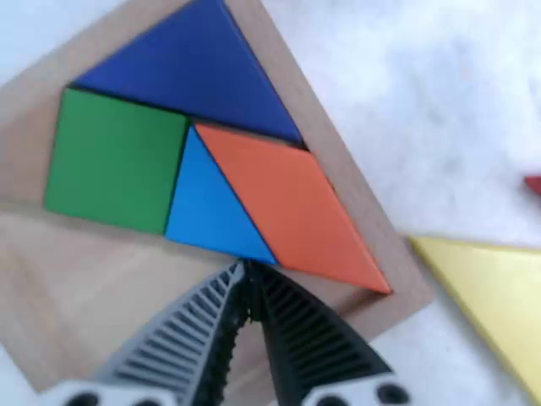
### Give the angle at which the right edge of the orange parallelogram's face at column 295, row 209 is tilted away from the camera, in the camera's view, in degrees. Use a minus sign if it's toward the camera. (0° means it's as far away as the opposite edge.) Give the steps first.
Normal (right, down, forward): x=0.02, y=0.10, z=-0.99
Result: 5

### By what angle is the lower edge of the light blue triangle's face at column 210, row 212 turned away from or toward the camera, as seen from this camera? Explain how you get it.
Normal (right, down, forward): x=0.00, y=0.11, z=-0.99
Result: 8 degrees away from the camera

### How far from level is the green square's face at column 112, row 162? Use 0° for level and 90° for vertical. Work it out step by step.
Normal (right, down, forward): x=0.01, y=0.11, z=-0.99
Up: x=0.02, y=0.08, z=-1.00
Result: 2 degrees

